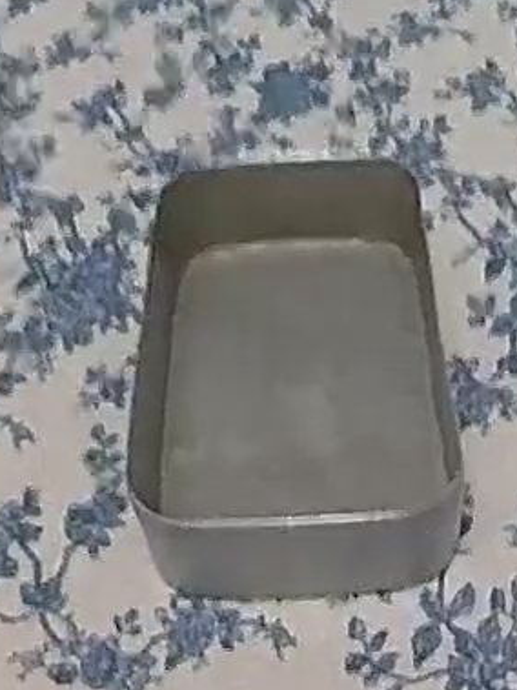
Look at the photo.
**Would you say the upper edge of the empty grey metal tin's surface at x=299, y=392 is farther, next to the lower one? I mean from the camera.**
yes

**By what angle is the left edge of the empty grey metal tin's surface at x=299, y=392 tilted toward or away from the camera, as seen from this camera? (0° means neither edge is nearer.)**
away from the camera by 5°

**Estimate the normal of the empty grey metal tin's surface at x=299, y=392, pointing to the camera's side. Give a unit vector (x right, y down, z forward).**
(-0.09, -0.67, -0.74)

